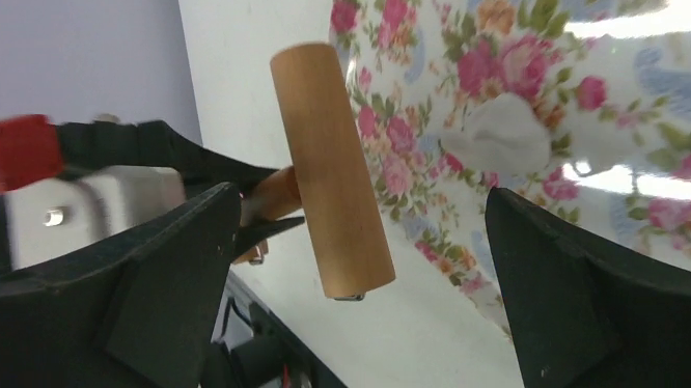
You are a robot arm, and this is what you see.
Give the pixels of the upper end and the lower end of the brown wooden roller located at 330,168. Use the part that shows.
300,45 and 360,294
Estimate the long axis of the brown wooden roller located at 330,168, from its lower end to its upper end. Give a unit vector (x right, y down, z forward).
x=-0.24, y=-0.97, z=0.08
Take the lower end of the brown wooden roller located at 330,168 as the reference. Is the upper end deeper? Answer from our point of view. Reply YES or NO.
YES
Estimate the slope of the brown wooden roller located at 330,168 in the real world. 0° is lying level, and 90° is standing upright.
5°
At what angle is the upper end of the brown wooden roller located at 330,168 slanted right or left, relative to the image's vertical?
14° left
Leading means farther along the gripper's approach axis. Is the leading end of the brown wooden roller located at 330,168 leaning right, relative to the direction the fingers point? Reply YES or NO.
NO
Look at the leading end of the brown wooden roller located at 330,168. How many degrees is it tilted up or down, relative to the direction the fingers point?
29° up
